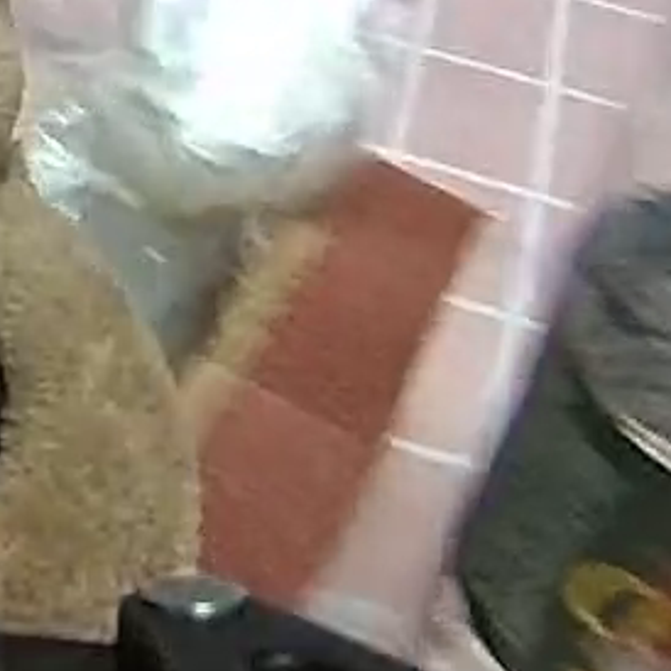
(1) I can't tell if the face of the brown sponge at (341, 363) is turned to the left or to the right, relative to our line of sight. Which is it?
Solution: right
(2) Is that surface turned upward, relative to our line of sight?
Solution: yep
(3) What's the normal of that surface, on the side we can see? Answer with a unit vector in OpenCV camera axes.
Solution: [0.37, -0.62, -0.69]
